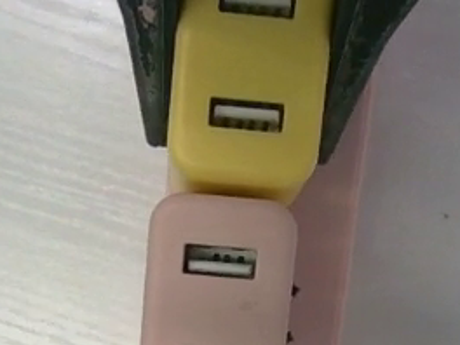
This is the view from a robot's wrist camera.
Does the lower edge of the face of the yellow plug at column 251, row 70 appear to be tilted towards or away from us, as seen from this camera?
Towards us
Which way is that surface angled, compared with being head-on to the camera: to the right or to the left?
To the right
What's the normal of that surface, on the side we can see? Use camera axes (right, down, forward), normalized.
x=0.11, y=-0.10, z=-0.99
